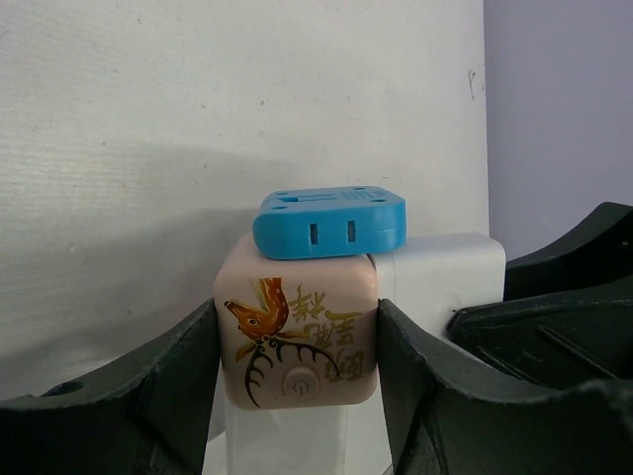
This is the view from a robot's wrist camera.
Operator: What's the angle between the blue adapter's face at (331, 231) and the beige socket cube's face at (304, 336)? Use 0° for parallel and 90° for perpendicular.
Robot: 2°
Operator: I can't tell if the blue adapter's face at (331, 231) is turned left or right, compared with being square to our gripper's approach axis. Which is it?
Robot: right
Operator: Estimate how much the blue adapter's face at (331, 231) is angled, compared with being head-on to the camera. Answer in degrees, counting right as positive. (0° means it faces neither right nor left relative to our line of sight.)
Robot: 10
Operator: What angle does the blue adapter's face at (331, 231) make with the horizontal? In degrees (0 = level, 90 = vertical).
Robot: 47°
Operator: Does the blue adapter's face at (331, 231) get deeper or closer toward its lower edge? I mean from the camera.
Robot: deeper
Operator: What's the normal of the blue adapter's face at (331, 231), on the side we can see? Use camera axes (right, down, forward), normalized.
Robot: [0.12, 0.22, -0.97]
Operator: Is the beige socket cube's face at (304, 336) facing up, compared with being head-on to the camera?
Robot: no
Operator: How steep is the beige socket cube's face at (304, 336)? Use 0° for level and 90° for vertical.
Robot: 49°
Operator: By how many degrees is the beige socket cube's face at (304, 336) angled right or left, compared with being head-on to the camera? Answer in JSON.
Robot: {"direction": "right", "degrees": 4}
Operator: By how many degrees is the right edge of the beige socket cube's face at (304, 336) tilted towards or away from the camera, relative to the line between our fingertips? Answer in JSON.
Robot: {"direction": "away", "degrees": 5}
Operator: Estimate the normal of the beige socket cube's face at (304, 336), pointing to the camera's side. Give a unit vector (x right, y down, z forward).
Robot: [0.09, 0.20, -0.97]
